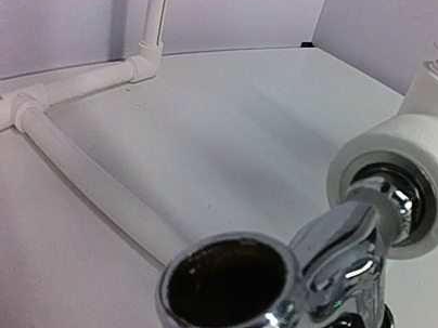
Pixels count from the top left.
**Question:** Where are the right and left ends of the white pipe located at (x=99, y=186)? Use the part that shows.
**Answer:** (x=181, y=256) and (x=22, y=110)

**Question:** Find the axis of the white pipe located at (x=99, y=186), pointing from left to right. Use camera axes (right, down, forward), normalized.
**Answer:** (0.75, 0.47, -0.46)

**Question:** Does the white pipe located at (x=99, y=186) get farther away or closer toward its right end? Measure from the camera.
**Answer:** closer

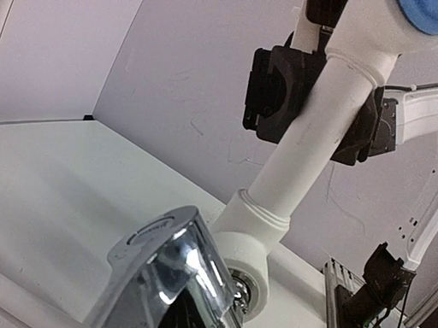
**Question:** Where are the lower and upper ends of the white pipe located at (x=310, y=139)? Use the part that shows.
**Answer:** (x=264, y=209) and (x=352, y=66)

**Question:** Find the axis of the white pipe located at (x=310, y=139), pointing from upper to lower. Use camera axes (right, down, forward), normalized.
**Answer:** (-0.50, 0.83, 0.22)

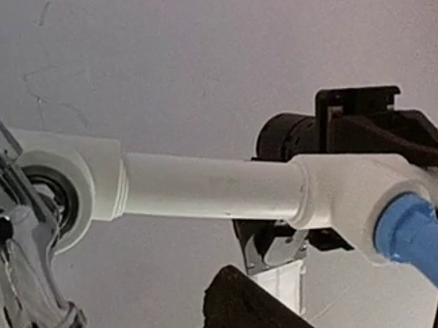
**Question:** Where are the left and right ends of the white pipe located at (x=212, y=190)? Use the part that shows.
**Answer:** (x=122, y=185) and (x=303, y=191)

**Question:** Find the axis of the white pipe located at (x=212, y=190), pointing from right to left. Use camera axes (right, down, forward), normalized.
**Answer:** (-0.93, -0.06, -0.37)

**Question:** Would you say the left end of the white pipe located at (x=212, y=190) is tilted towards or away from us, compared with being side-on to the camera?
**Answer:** towards

